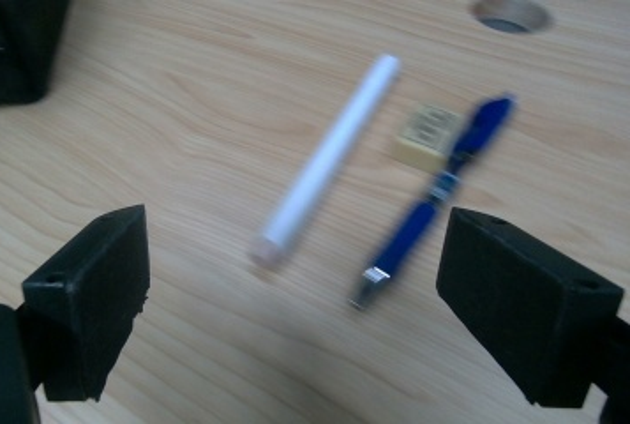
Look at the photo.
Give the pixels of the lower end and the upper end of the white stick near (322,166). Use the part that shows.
(259,264) and (393,56)

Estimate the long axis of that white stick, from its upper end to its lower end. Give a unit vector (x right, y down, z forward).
x=-0.43, y=0.72, z=-0.54

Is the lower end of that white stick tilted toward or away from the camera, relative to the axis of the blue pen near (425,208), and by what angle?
5 degrees toward

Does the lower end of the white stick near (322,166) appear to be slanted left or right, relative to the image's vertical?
left

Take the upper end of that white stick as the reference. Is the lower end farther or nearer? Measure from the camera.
nearer

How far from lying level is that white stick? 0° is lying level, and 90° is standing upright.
0 degrees

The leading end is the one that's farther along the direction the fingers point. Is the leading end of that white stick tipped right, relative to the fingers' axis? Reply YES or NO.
YES

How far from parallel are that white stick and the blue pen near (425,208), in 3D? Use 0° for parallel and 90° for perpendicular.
9 degrees

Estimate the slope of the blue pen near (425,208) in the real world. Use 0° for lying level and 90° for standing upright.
2 degrees

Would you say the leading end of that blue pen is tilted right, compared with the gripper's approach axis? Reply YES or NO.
YES

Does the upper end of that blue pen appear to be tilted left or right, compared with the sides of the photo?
right

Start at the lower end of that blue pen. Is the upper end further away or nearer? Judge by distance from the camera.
further away

